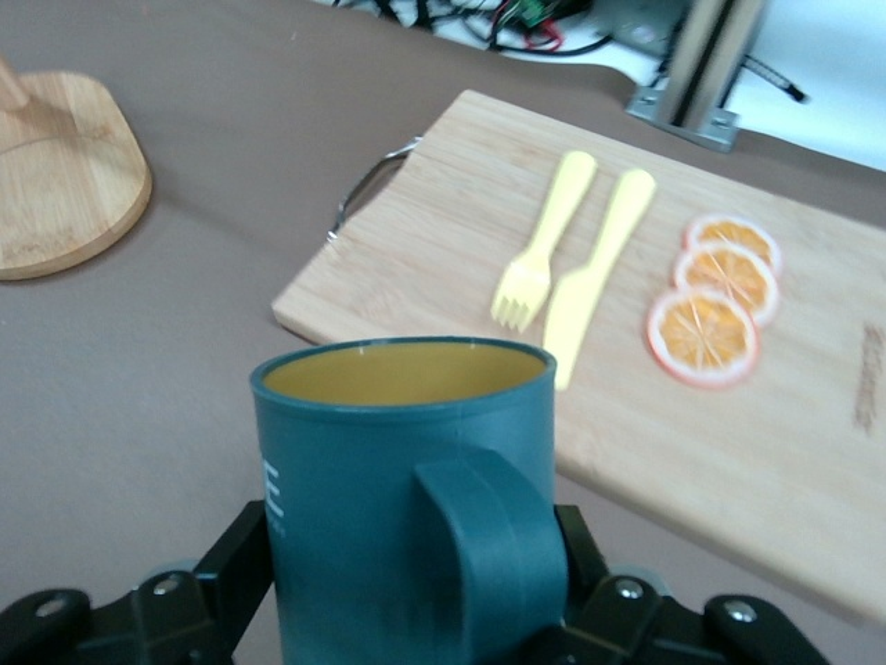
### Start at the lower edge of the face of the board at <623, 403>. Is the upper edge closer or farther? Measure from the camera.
Farther

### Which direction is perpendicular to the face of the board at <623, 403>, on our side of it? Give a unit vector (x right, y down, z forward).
x=0.00, y=-0.53, z=-0.85

